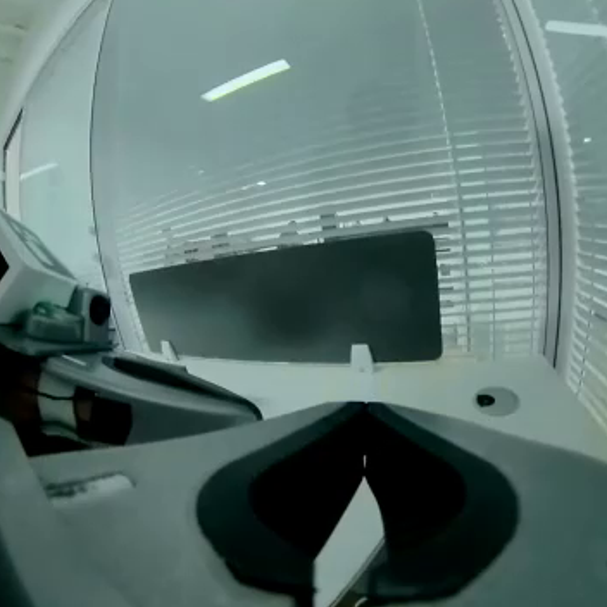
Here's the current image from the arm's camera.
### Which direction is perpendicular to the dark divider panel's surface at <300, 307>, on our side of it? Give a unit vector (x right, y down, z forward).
(-0.41, 0.32, -0.86)

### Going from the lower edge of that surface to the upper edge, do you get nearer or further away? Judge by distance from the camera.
nearer

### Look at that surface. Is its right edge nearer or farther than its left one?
nearer

